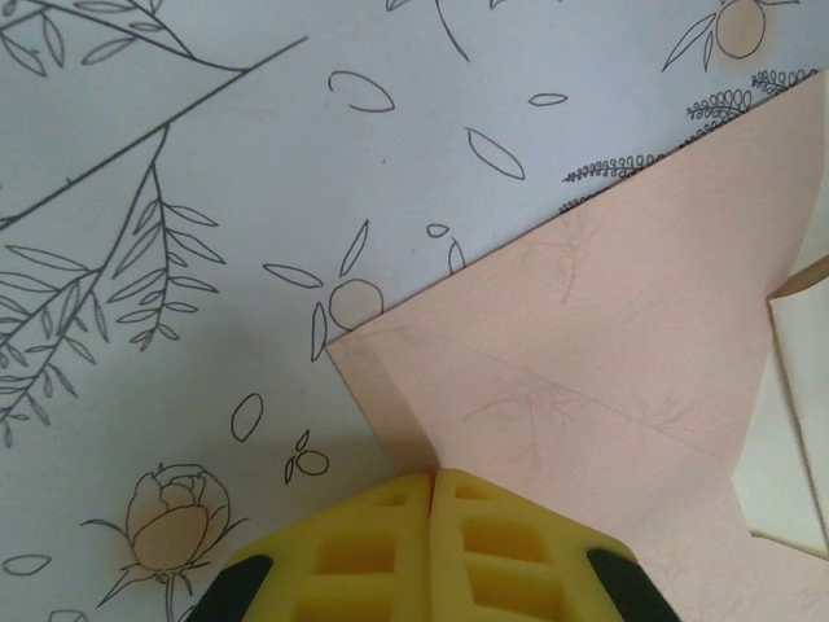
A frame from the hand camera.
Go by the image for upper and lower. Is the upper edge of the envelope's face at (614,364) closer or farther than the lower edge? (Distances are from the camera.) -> Closer
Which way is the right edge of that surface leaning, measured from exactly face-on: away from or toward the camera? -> Away
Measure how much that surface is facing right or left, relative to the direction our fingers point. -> 16 degrees right
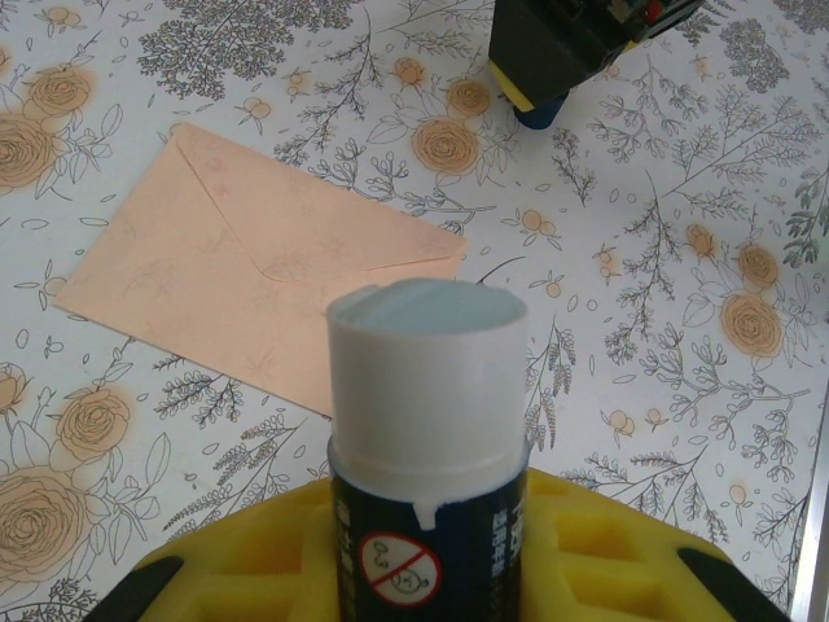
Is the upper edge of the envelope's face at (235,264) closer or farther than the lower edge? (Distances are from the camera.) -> Farther
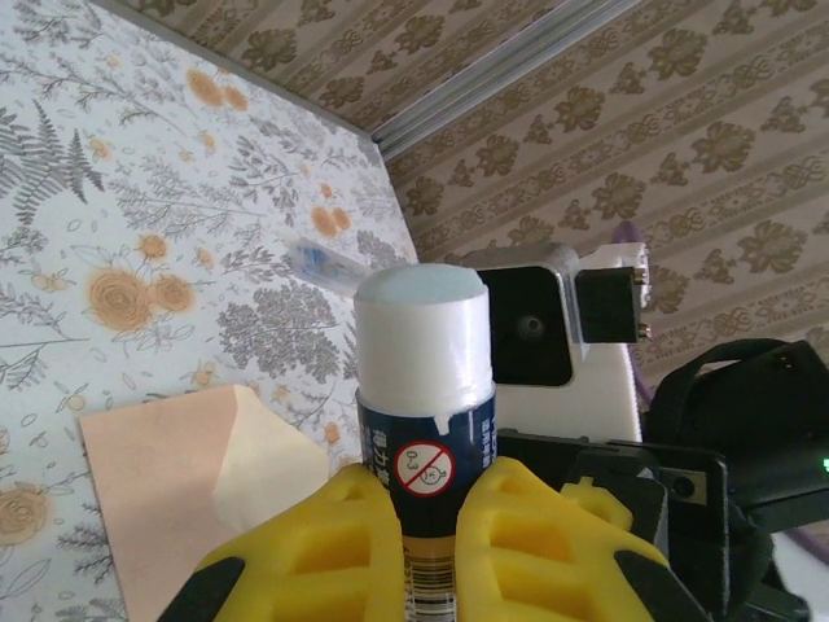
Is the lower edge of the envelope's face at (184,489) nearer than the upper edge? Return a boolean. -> True
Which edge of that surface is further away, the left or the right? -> Right
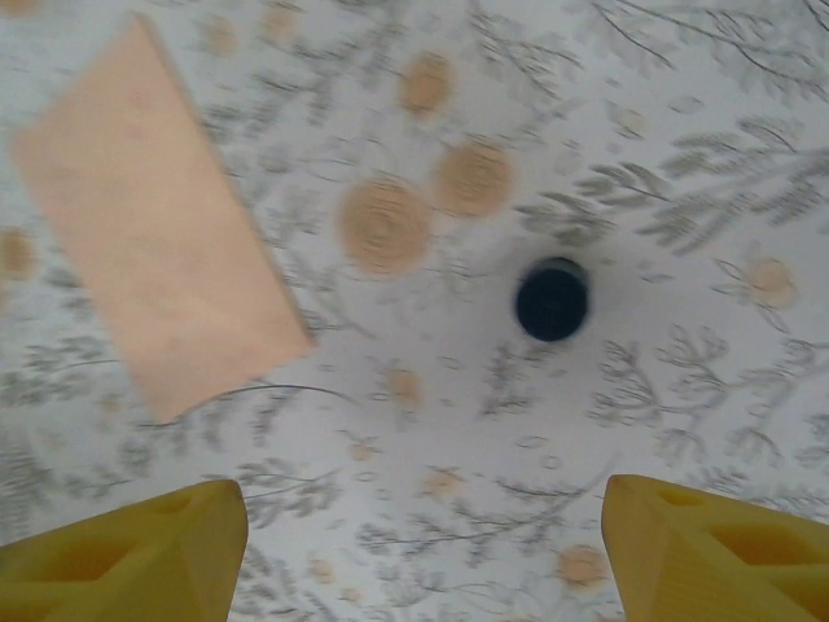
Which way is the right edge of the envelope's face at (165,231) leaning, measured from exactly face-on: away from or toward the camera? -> Toward
